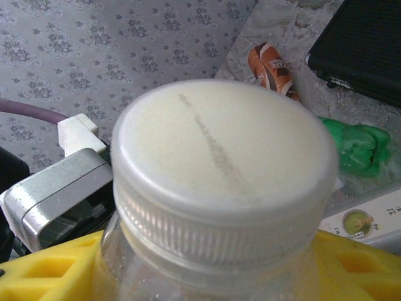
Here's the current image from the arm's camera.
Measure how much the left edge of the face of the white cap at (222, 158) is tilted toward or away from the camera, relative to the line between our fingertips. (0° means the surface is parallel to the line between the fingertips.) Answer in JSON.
{"direction": "toward", "degrees": 4}
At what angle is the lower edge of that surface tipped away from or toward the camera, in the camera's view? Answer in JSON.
{"direction": "toward", "degrees": 41}
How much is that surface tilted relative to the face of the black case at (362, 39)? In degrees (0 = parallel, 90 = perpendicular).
55°
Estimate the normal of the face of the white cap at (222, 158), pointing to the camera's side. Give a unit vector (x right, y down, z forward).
x=0.05, y=-0.67, z=-0.74
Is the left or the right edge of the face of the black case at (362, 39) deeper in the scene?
left
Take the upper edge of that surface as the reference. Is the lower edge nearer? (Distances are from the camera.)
yes
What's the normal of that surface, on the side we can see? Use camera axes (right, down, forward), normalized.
x=-0.77, y=-0.29, z=-0.56
